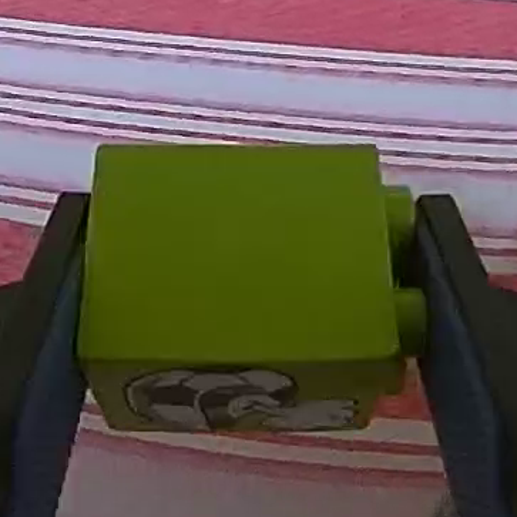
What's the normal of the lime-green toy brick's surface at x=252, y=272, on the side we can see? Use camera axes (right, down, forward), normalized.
(0.01, -0.40, -0.92)
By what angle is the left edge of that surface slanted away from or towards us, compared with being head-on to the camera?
0 degrees.
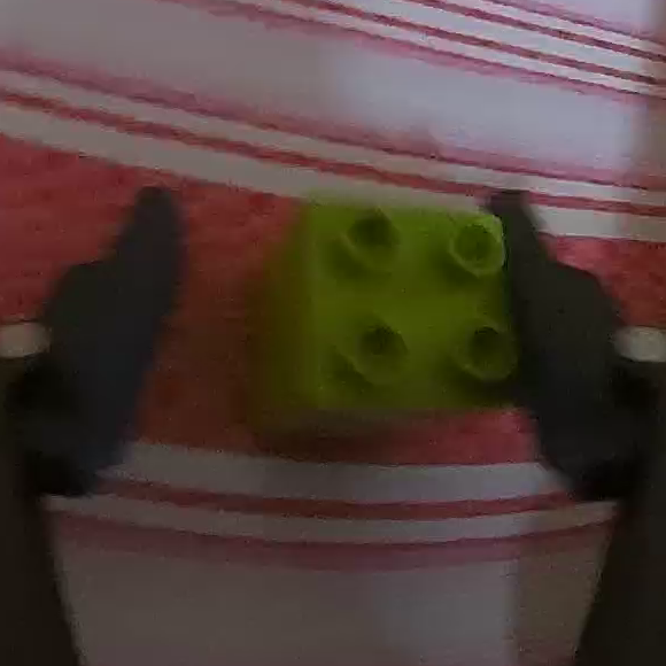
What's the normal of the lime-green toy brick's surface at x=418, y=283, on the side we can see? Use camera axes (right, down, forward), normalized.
(0.25, -0.19, -0.95)
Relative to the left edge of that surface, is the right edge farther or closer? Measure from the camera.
Farther.
